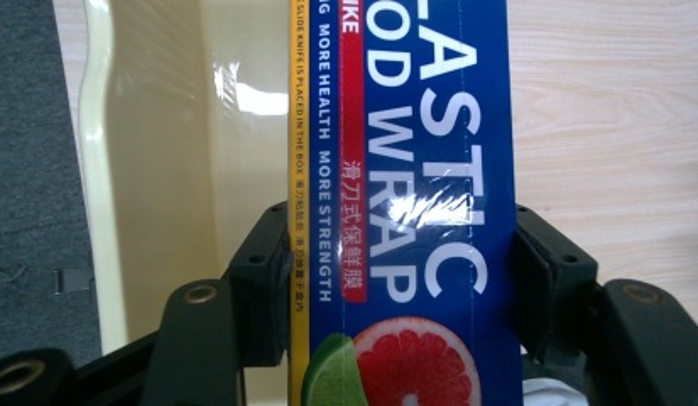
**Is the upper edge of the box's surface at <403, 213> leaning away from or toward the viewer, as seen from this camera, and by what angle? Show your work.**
Normal (right, down, forward): x=0.06, y=-0.10, z=-0.99
Result: Away from the viewer by 4°

